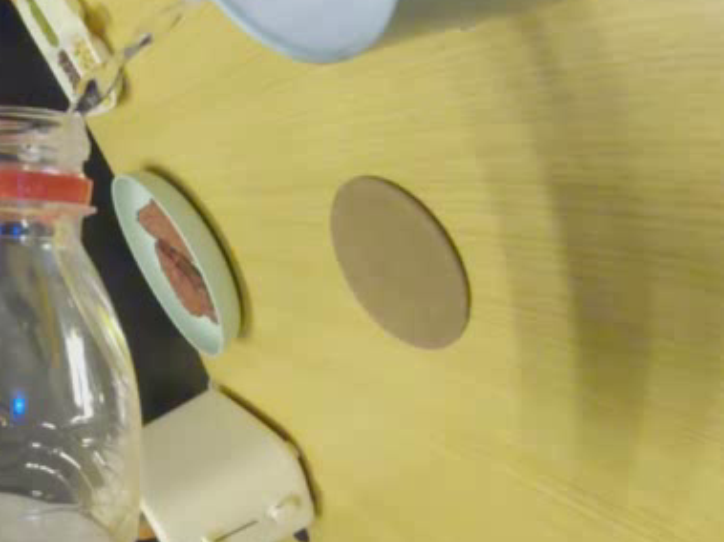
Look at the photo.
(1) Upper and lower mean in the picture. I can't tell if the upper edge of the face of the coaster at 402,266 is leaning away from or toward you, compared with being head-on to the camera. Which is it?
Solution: toward me
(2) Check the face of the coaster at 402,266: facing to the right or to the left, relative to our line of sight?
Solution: to the left
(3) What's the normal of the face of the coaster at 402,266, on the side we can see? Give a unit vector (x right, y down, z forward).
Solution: (-0.75, 0.45, -0.48)
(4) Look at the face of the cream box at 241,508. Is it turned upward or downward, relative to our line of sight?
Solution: downward
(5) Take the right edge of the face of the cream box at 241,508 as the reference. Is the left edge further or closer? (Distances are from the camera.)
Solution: closer
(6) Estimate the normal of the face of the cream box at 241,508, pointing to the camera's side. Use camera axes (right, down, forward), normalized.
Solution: (0.56, 0.07, -0.83)
